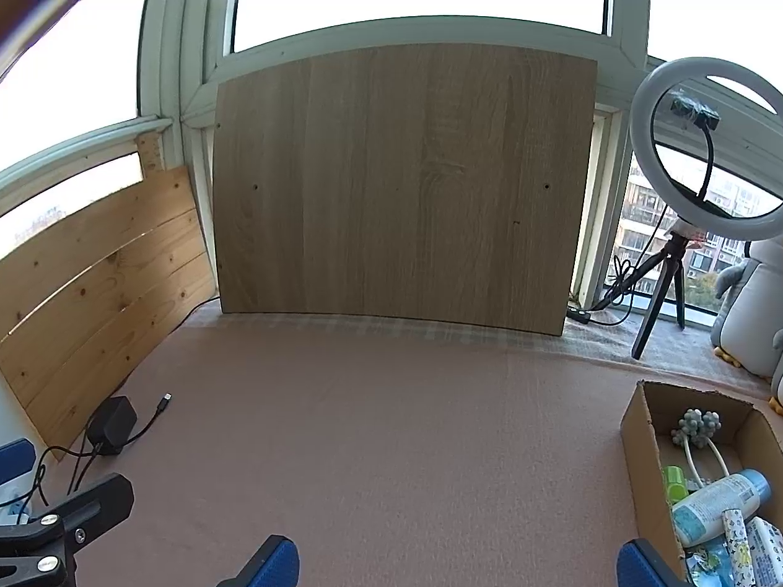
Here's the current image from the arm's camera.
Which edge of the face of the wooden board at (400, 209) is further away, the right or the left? Left.
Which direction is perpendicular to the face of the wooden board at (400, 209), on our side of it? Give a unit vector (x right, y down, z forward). [-0.26, 0.24, -0.94]
